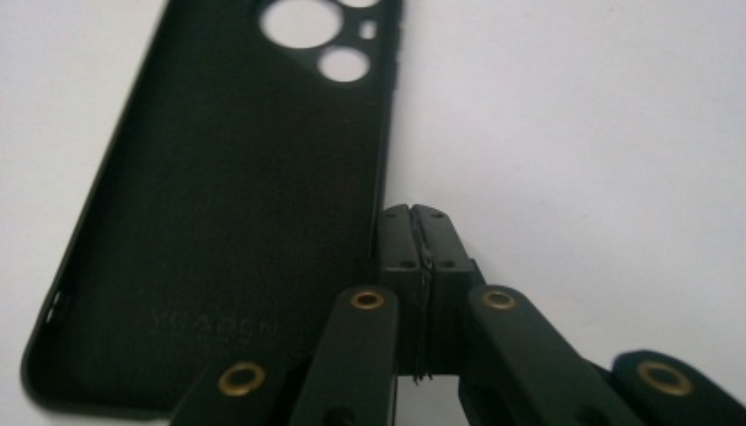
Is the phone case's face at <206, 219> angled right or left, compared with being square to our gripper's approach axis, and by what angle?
right by 6 deg
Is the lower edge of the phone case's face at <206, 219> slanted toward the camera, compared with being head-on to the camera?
yes
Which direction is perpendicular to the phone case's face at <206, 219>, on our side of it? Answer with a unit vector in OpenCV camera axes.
[0.09, -0.35, -0.93]
